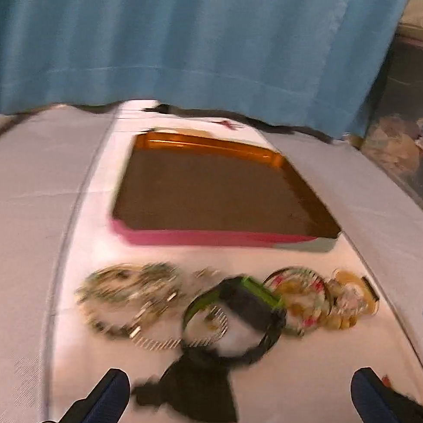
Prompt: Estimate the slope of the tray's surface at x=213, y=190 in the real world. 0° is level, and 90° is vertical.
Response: 1°

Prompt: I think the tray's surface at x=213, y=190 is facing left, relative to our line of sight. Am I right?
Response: No

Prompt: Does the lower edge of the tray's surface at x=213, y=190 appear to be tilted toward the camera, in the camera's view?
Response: Yes

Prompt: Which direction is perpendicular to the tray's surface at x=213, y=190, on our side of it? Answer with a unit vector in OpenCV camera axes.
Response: (0.18, -0.82, -0.55)

